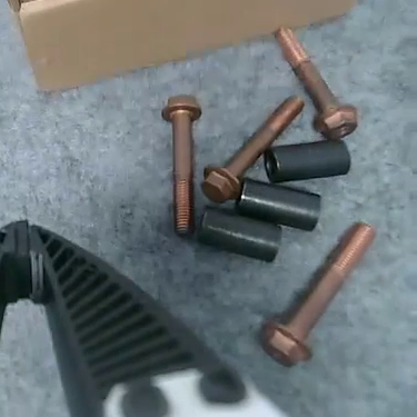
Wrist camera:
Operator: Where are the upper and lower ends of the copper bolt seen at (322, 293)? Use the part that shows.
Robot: (367, 224) and (277, 361)
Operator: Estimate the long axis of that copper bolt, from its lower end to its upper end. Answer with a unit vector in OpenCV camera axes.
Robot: x=0.55, y=-0.66, z=0.51
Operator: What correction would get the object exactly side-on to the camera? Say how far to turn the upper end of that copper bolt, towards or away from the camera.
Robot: turn it towards the camera by 31 degrees
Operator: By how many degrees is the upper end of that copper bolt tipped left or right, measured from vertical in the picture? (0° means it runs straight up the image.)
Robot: right by 34 degrees
